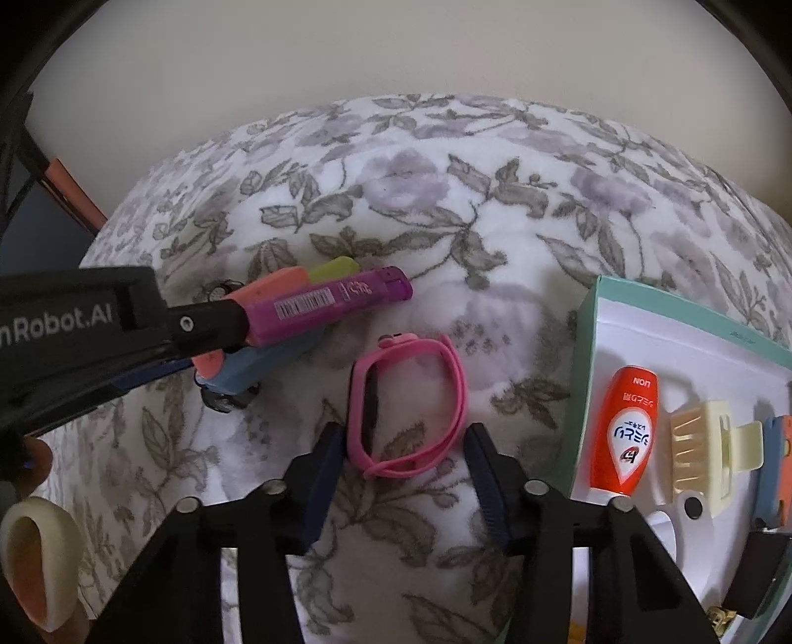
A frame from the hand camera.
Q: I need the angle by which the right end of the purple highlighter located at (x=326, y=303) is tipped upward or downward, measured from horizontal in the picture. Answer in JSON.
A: {"direction": "up", "degrees": 19}
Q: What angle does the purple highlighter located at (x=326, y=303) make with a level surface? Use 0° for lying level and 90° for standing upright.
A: 32 deg
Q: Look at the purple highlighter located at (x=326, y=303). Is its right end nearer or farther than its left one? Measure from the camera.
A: farther
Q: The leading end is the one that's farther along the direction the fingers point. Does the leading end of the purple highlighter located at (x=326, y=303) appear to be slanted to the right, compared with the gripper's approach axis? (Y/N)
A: Y
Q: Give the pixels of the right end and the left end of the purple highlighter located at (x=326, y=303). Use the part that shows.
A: (x=408, y=277) and (x=245, y=333)
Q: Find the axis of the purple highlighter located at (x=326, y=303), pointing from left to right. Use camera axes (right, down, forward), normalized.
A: x=0.74, y=-0.31, z=0.60
